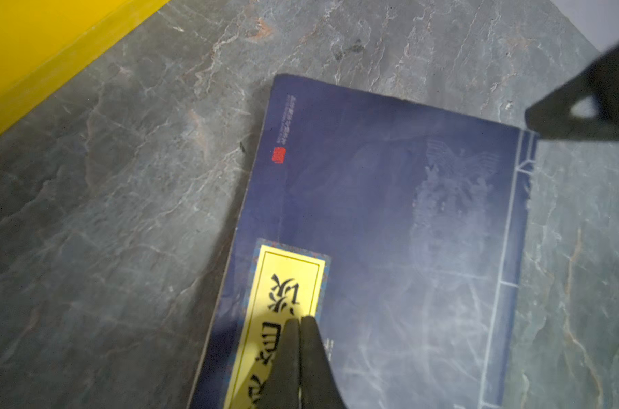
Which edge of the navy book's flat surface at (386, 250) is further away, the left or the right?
right
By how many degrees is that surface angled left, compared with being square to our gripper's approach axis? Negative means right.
-2
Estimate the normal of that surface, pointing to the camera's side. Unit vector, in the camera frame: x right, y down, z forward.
(0.10, -0.15, -0.98)
